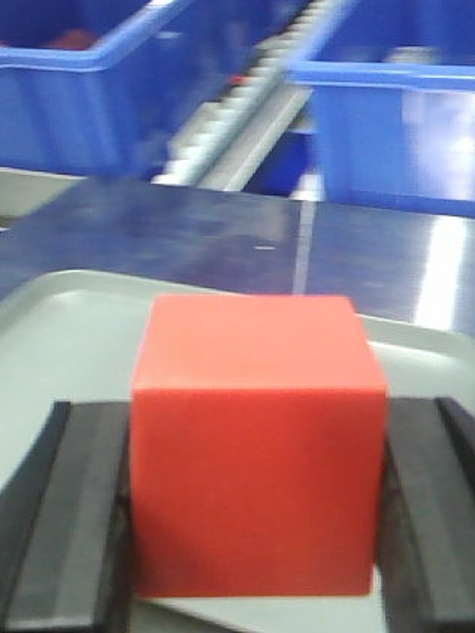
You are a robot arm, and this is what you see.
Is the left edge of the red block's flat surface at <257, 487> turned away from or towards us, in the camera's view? Towards.
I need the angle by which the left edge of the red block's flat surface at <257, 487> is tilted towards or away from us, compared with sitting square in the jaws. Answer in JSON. {"direction": "towards", "degrees": 7}
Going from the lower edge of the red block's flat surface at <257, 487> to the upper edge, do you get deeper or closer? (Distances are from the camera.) Closer.
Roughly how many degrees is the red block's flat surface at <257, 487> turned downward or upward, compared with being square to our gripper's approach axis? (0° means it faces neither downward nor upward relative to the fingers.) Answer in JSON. {"direction": "down", "degrees": 4}
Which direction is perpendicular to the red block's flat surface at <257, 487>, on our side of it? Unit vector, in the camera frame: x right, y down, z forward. (0.11, 0.50, -0.86)
